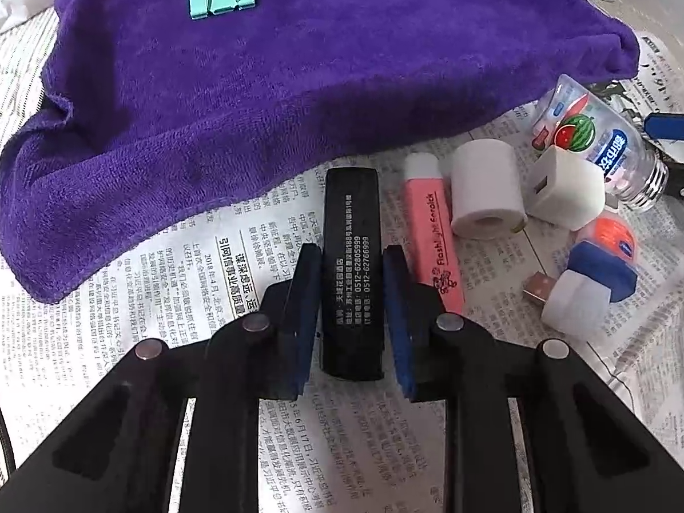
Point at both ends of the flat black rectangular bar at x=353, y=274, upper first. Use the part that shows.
x=354, y=167 and x=352, y=381
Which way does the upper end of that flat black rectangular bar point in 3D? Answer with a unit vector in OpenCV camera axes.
(0.02, -0.95, 0.33)
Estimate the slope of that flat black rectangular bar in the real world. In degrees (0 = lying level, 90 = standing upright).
5°.
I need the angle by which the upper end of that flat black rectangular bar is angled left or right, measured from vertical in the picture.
0°.
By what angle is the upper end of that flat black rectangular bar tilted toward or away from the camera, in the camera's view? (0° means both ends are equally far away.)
Away by 18°.
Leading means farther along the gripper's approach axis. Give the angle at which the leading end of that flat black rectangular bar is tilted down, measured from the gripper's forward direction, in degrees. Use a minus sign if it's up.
-41
